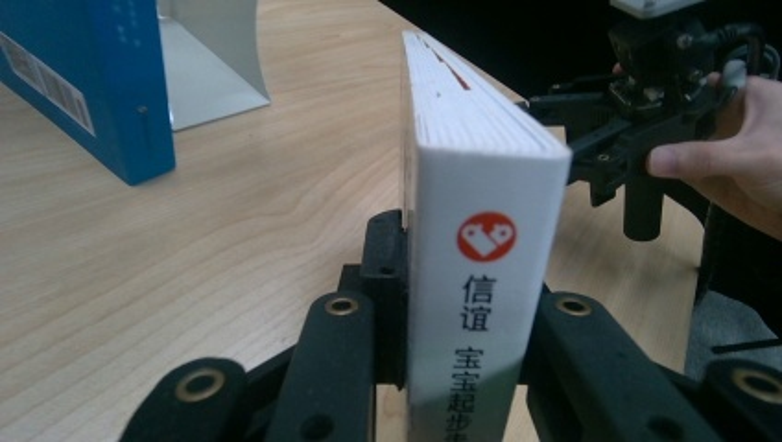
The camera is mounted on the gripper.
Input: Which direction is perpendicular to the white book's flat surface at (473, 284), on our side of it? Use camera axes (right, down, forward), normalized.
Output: x=-0.03, y=0.46, z=-0.89
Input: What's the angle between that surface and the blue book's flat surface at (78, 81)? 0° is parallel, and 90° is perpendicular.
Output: 31 degrees.
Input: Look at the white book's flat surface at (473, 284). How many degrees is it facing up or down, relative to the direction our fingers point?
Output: Down by 10 degrees.
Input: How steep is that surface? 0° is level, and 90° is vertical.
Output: 72 degrees.
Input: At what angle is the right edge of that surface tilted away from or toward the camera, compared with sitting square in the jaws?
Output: Toward the camera by 1 degree.
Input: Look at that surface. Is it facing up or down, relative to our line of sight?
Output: Down.
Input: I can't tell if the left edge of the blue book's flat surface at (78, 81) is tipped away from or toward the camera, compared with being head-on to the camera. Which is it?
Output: Away from the camera.
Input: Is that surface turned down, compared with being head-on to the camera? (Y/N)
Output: Y
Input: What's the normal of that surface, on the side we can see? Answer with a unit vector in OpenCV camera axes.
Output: x=-0.52, y=0.53, z=-0.67
